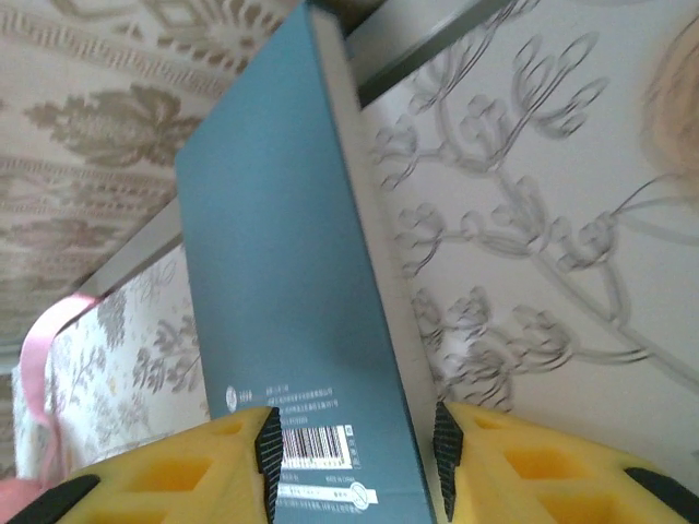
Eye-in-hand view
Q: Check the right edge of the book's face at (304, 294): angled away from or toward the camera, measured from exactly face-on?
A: Toward the camera
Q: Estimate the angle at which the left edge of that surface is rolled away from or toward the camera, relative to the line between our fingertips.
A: Away from the camera by 43 degrees
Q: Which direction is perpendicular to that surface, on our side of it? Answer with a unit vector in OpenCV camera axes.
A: x=-0.68, y=0.00, z=-0.73
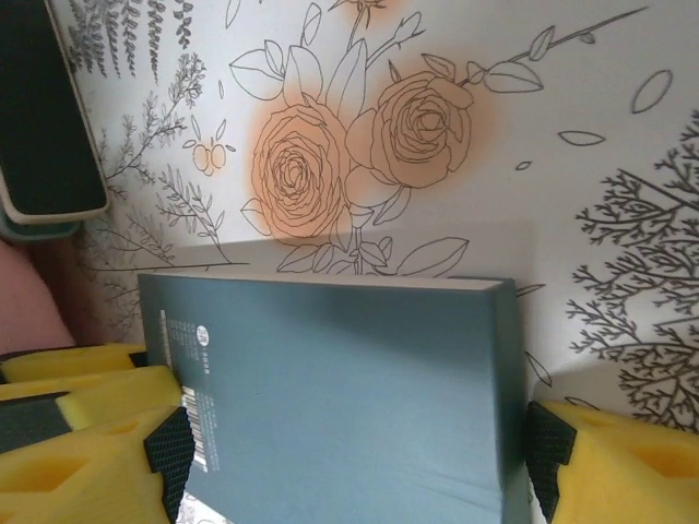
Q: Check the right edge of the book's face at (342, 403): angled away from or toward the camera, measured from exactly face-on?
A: Toward the camera
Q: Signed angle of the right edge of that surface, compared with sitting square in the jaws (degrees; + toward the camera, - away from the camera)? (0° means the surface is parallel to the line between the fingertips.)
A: 39
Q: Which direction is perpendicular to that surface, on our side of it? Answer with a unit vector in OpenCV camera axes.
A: x=-0.63, y=0.14, z=-0.76
